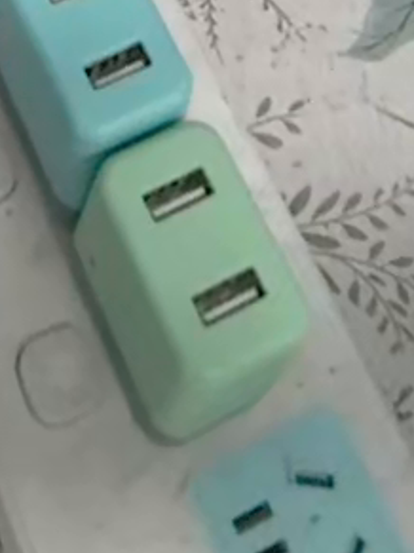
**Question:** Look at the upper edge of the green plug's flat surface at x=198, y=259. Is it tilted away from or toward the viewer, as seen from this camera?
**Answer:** away from the viewer

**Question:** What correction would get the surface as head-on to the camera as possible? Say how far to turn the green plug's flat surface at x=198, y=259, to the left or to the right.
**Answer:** turn it 11 degrees to the left

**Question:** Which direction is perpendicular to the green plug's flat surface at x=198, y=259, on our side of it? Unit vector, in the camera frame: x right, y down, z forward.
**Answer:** [0.18, -0.28, -0.94]

